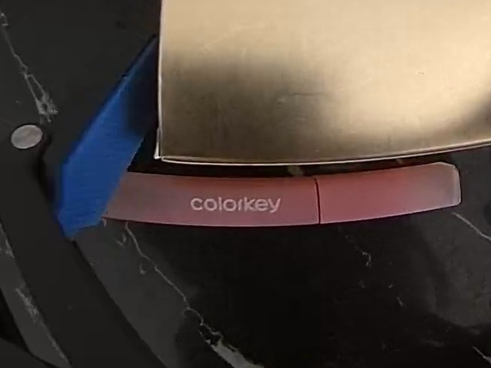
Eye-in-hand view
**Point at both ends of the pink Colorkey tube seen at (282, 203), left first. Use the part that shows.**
(103, 196) and (460, 180)

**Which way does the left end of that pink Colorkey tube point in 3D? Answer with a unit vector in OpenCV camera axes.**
x=-1.00, y=0.04, z=0.00

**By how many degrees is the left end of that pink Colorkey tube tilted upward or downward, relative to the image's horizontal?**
Down by 2°.

